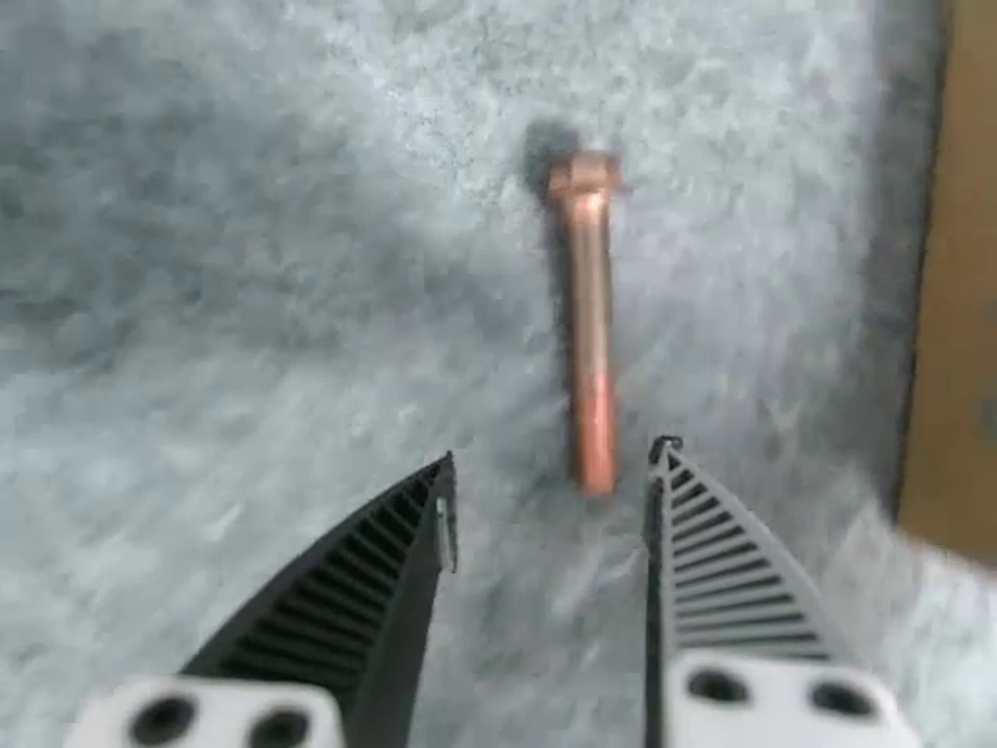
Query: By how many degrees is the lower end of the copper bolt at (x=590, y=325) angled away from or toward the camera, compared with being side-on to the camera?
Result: 3° away.
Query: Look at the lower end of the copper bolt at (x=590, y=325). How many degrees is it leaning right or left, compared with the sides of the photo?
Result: 2° right.
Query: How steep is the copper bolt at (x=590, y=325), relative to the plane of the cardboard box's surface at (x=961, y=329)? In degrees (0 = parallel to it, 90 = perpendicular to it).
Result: 11°.
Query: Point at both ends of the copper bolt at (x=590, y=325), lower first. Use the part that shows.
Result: (x=596, y=493) and (x=585, y=151)
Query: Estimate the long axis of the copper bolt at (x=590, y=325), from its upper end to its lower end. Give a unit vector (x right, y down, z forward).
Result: x=0.05, y=0.99, z=0.12
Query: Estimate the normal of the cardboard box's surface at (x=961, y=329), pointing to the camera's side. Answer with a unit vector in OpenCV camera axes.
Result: x=-0.96, y=-0.11, z=-0.24
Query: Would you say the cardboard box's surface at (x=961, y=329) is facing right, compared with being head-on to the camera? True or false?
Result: False.
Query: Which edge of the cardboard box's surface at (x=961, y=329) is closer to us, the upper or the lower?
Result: Lower.
